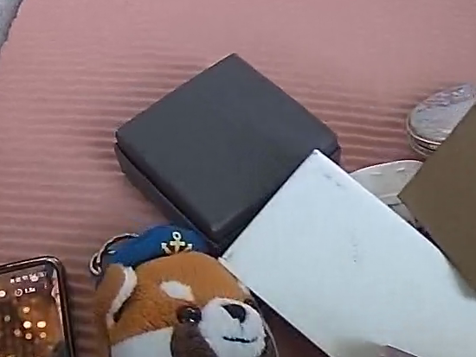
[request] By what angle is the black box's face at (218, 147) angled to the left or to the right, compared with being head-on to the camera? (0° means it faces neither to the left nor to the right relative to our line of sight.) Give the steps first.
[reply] Normal (right, down, forward): [-0.03, -0.52, -0.85]
Result: To the left by 3°
